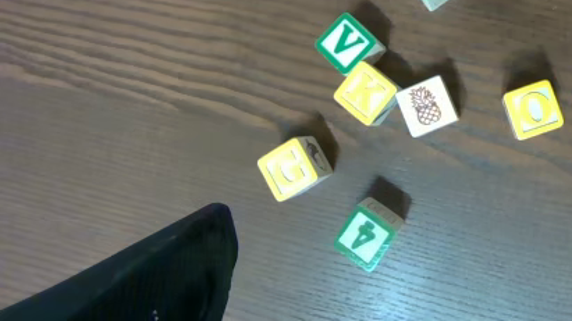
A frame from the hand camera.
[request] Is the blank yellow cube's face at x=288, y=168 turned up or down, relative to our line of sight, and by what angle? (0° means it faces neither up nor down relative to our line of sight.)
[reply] 6° down
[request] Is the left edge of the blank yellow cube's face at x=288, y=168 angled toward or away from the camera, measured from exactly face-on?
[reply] away
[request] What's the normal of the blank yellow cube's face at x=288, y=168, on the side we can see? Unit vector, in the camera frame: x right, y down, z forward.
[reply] x=-0.41, y=0.08, z=-0.91
